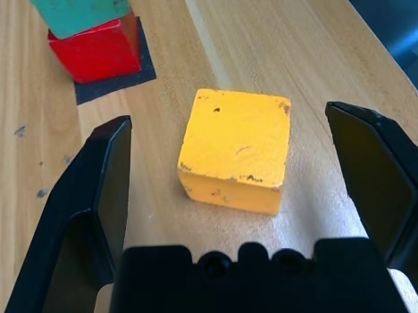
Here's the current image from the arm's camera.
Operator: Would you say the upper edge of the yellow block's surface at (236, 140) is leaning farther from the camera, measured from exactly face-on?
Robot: Yes.
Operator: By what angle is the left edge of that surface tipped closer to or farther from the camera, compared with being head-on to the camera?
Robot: Farther by 2 degrees.
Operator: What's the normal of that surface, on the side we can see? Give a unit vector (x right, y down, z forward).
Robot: x=-0.11, y=-0.35, z=-0.93
